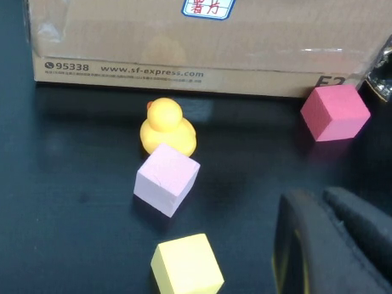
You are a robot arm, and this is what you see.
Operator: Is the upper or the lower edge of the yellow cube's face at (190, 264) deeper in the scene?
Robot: upper
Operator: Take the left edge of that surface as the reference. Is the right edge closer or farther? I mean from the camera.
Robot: farther
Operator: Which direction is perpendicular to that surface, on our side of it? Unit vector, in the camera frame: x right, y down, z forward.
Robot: [0.17, -0.54, -0.82]
